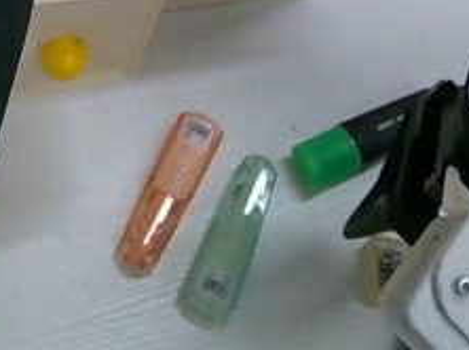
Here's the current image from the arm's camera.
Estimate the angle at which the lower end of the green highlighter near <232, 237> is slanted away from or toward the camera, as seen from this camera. 26° toward the camera.
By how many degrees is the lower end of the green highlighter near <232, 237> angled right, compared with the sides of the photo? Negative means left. -22
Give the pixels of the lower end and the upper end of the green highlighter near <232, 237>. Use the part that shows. <198, 324> and <264, 157>
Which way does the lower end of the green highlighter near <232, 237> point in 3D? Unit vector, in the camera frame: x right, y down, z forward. x=-0.35, y=0.80, z=-0.49
